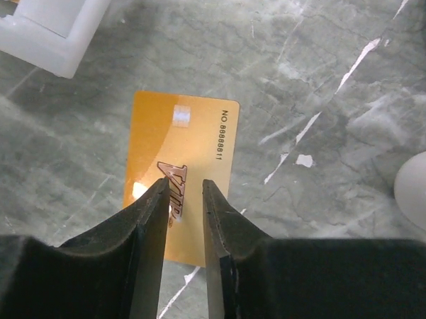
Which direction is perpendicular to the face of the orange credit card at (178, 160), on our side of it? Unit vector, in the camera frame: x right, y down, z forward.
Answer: x=-0.13, y=0.11, z=-0.99
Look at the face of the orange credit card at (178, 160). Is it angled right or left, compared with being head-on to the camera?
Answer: left
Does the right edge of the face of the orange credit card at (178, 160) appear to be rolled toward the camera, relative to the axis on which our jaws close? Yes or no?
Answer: yes
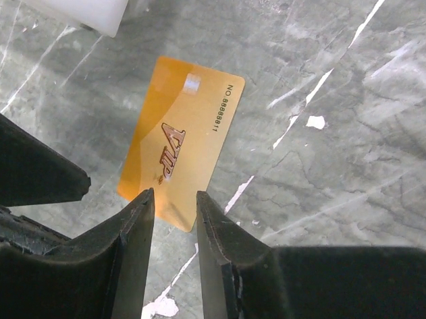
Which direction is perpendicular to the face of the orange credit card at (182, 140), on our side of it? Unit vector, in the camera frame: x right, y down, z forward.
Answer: x=-0.36, y=0.00, z=-0.93
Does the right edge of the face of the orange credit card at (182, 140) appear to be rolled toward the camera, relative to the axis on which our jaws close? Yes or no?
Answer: yes
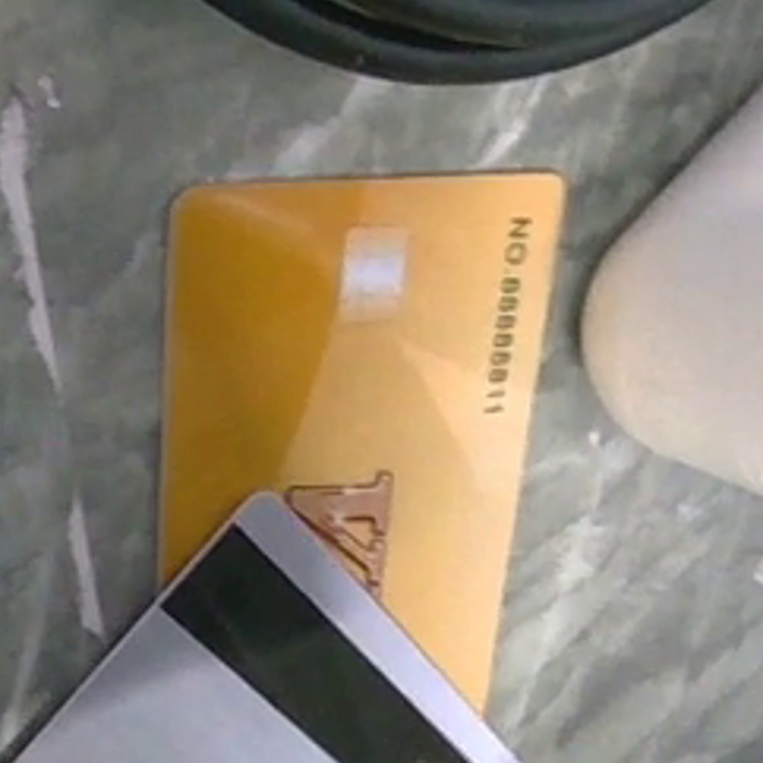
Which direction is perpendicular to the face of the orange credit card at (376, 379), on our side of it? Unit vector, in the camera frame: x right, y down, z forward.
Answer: x=0.59, y=0.28, z=-0.75
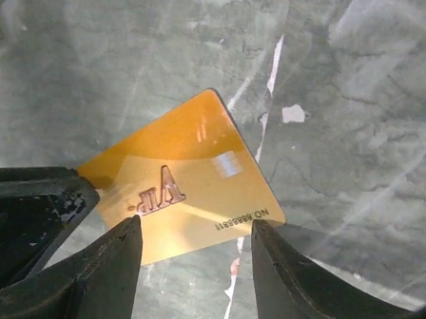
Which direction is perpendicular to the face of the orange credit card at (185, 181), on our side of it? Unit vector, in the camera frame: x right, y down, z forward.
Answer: x=-0.45, y=0.39, z=-0.80
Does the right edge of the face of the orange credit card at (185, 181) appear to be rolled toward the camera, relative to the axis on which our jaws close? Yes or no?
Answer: yes
